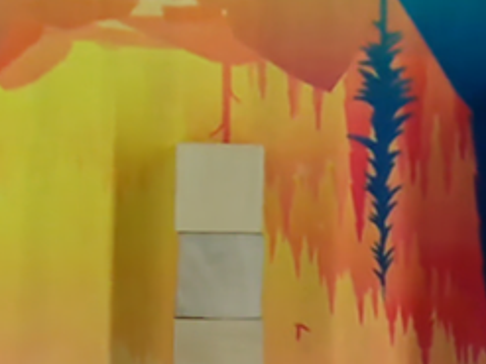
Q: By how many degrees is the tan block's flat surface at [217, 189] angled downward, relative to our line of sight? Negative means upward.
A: -1
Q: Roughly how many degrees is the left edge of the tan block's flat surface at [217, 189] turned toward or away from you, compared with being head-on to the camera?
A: toward by 2 degrees
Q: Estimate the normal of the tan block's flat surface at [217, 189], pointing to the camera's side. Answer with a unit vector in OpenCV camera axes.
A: (0.06, -0.03, -1.00)
